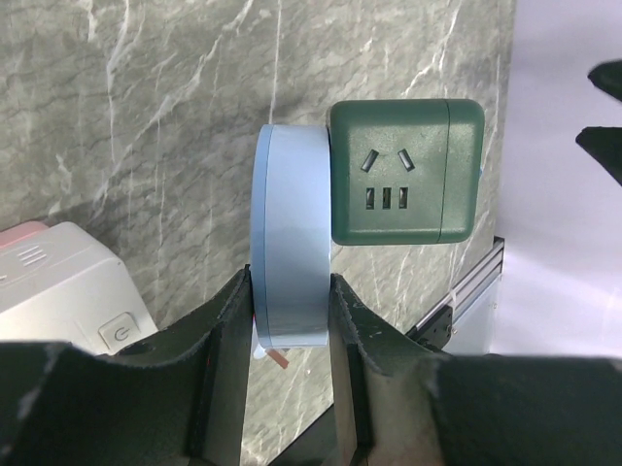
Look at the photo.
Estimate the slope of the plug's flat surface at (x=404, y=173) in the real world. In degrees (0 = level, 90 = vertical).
41 degrees.
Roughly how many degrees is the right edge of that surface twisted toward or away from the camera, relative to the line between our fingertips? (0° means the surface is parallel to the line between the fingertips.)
3 degrees away.
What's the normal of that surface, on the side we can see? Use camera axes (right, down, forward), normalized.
x=0.05, y=0.20, z=-0.98
